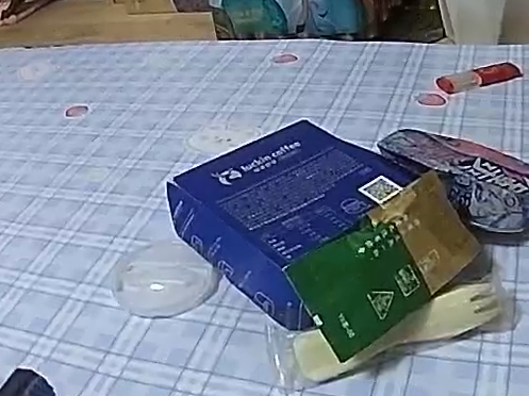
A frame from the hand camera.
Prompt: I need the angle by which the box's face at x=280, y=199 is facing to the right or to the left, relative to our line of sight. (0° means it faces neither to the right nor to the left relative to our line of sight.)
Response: Left by 8°.

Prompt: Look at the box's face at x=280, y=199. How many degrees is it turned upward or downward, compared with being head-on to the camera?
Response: Up by 54°.

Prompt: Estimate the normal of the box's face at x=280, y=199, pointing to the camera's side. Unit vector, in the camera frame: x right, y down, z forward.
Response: x=-0.10, y=-0.81, z=-0.58

